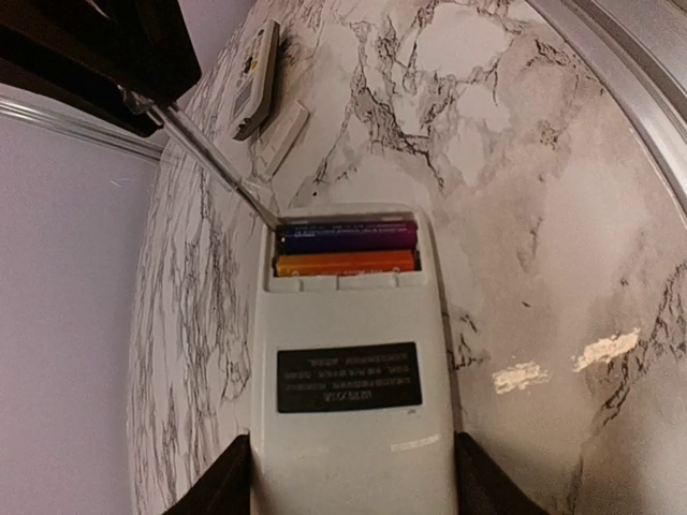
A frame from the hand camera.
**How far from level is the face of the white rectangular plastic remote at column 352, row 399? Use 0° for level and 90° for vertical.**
47°

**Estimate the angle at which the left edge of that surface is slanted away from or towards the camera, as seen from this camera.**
1° away from the camera

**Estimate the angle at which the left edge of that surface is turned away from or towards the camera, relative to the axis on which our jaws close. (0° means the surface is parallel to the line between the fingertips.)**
0°

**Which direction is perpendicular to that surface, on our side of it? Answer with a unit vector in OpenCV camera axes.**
[-0.04, -0.50, -0.86]

